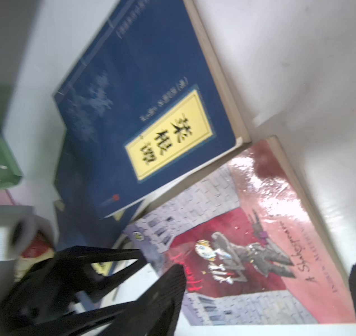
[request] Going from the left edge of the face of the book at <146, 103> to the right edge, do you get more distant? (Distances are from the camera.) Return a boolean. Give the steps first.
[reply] Normal (right, down, forward): (-0.74, 0.18, -0.65)
Result: false
